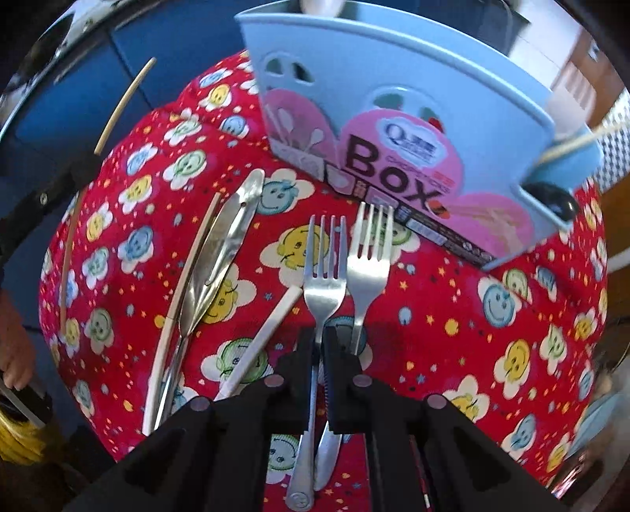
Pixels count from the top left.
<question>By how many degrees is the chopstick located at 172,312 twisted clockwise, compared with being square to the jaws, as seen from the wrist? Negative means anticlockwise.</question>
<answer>19</answer>
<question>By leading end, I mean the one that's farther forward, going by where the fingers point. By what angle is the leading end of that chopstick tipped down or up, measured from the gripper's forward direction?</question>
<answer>up by 61°</answer>
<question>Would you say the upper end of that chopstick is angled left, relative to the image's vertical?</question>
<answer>no</answer>
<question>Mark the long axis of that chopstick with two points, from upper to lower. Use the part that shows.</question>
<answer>220,194 and 147,435</answer>
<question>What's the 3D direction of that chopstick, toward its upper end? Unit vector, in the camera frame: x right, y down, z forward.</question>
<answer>[0.29, -0.91, 0.31]</answer>
